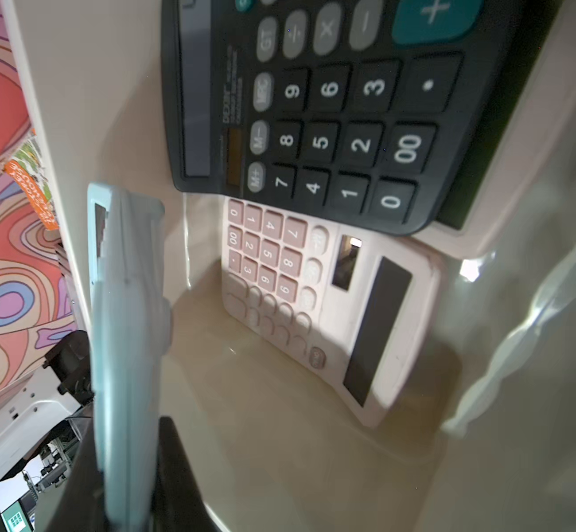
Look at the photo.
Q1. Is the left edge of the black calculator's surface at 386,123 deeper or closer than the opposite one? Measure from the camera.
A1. deeper

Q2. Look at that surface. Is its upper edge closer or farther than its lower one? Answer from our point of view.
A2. closer

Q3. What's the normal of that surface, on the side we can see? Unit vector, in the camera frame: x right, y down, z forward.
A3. [-0.37, 0.43, -0.82]

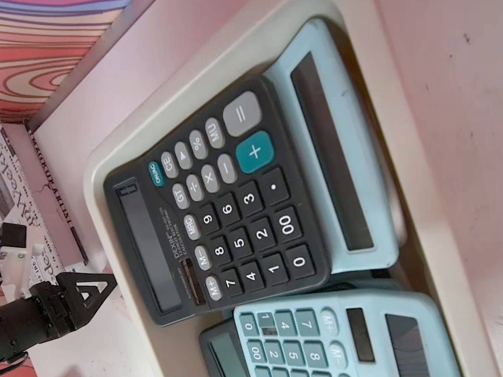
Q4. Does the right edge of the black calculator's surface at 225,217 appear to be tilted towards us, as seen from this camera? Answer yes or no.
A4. yes

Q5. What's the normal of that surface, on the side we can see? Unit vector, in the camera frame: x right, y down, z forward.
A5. [-0.41, 0.04, -0.91]

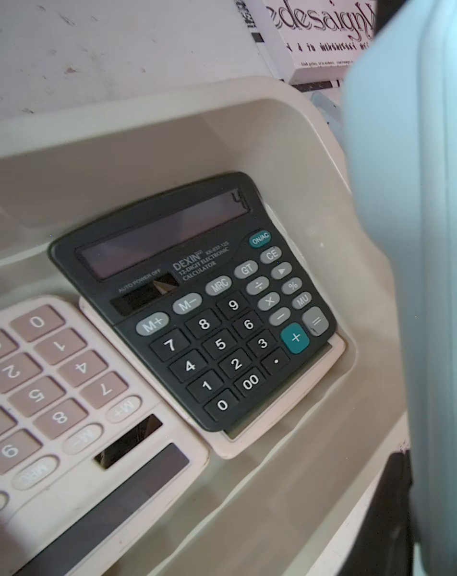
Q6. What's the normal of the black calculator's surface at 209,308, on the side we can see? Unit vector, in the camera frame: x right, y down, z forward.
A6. [0.23, -0.06, -0.97]

